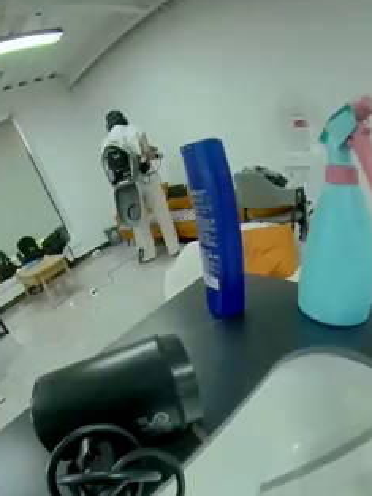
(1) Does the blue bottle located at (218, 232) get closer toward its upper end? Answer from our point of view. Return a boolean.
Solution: True
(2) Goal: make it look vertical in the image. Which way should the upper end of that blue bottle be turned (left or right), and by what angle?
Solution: Turn it right by 10 deg.
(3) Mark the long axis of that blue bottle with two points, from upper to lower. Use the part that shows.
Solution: (197, 140) and (229, 318)
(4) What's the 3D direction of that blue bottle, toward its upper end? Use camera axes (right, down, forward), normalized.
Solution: x=-0.22, y=-0.94, z=-0.28
